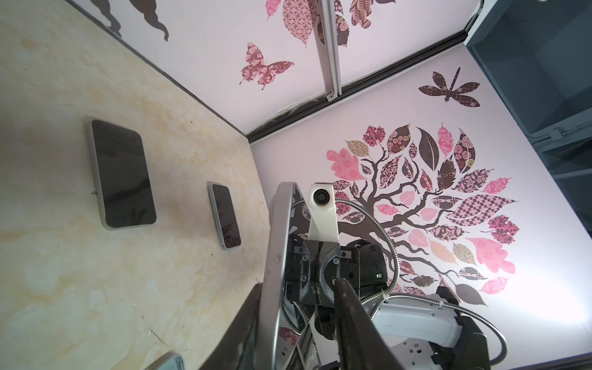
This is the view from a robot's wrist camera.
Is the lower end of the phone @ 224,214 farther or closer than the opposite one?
closer
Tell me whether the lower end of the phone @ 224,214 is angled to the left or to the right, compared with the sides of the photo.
to the right
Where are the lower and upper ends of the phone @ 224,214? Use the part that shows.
231,248 and 217,181
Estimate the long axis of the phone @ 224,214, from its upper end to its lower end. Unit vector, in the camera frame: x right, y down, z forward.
x=0.31, y=0.92, z=-0.24
